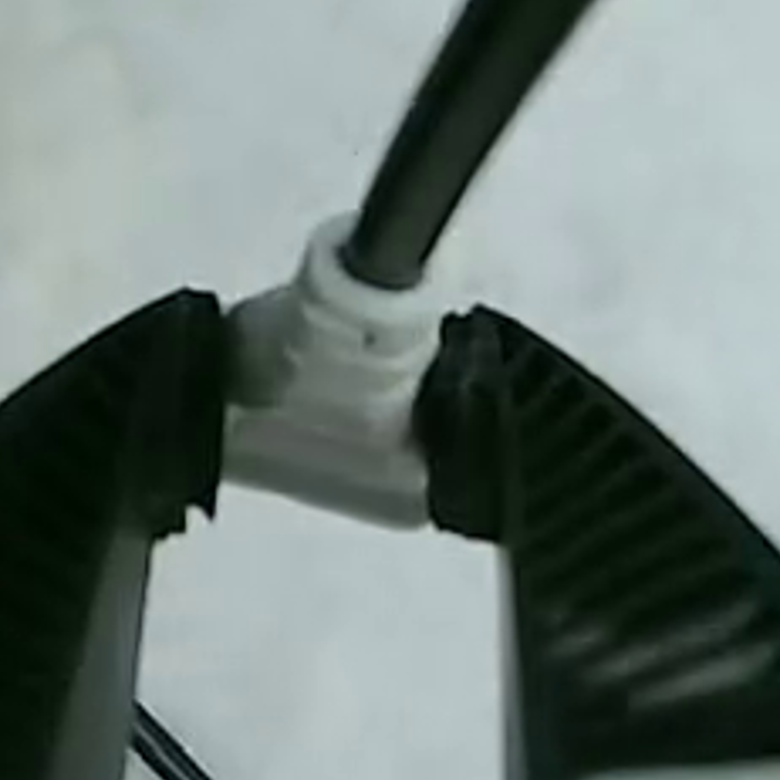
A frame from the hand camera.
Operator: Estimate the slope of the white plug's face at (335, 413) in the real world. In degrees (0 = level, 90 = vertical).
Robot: 53 deg.
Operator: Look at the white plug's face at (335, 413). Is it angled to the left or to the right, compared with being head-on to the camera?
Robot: Left.
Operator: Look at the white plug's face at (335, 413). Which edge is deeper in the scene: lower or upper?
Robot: Lower.
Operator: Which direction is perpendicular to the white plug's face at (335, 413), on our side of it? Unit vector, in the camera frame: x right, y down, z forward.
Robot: x=-0.15, y=0.64, z=-0.75
